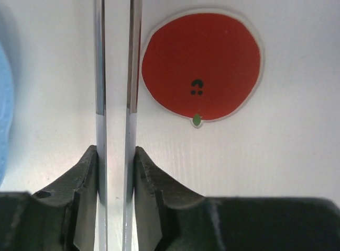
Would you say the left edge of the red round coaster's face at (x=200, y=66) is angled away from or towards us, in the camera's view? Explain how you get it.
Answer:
Normal (right, down, forward): x=0.13, y=0.30, z=-0.94
Result: Towards us
